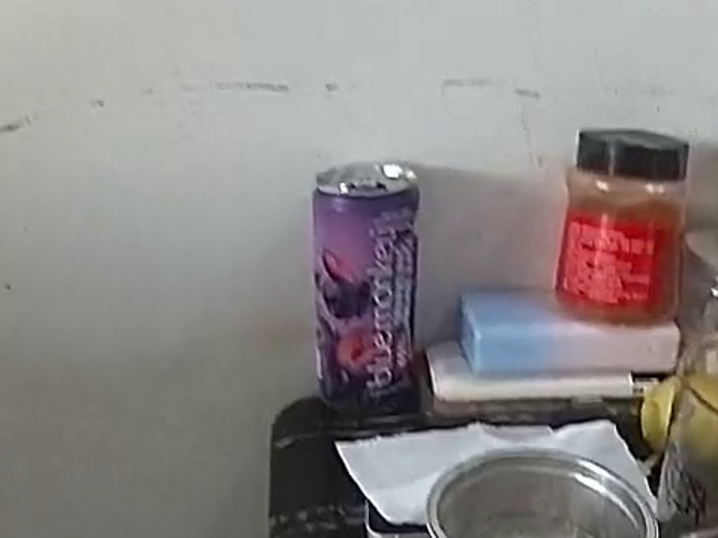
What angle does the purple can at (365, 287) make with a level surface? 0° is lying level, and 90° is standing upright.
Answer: 88°
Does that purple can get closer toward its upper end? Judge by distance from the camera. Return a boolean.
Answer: true
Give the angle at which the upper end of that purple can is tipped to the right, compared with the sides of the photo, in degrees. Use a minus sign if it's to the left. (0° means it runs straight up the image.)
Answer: -2
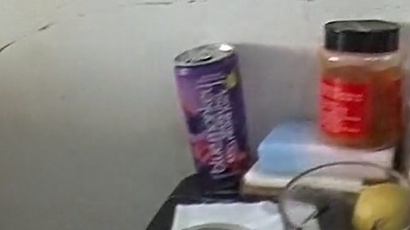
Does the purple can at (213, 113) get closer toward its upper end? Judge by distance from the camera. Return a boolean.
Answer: true
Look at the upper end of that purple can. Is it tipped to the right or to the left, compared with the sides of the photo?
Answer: left
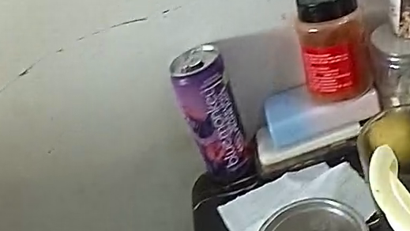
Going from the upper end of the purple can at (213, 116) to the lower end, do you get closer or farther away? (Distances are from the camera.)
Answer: farther away
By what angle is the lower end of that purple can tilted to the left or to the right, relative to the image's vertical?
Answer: right by 20°
